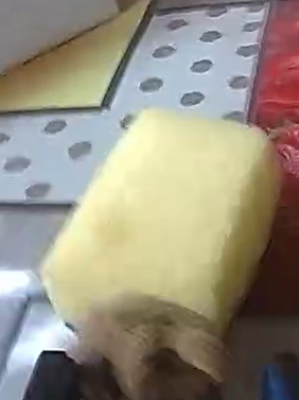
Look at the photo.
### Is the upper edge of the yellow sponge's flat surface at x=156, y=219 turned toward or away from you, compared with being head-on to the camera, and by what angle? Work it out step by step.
Normal (right, down, forward): (-0.25, -0.61, -0.75)
Result: away from me by 37°

